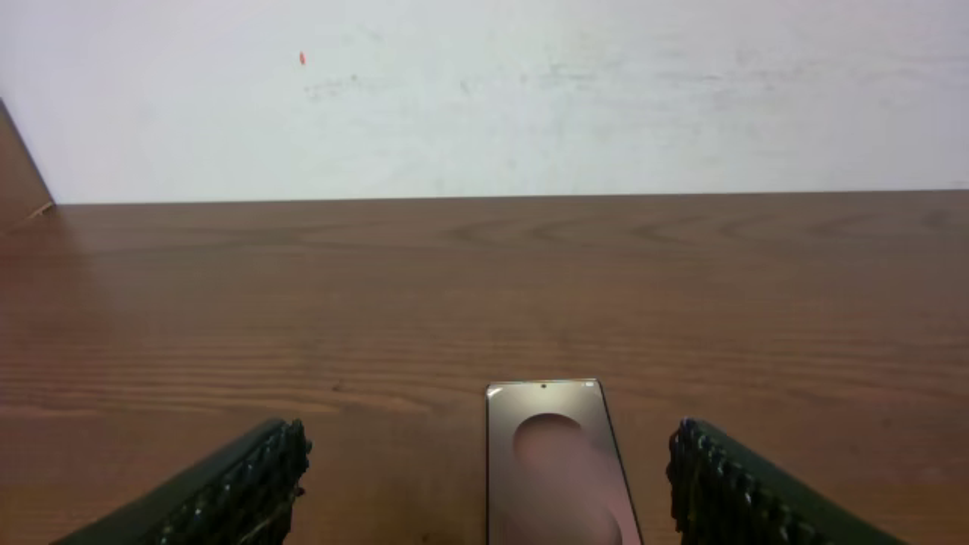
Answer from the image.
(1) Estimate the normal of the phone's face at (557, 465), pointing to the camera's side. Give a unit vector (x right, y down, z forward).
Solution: [-0.03, -0.84, -0.54]
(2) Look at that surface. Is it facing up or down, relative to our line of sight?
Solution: Up
